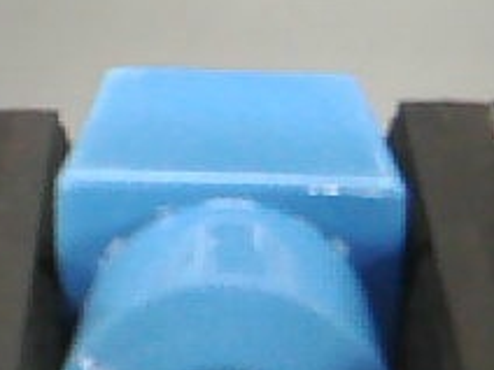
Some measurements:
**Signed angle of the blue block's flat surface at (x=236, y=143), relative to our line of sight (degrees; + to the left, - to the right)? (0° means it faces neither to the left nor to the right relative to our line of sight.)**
-3

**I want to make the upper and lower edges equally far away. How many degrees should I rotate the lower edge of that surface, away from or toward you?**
Turn it 56 degrees away from me

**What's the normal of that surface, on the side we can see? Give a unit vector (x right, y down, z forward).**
x=0.03, y=-0.81, z=-0.58

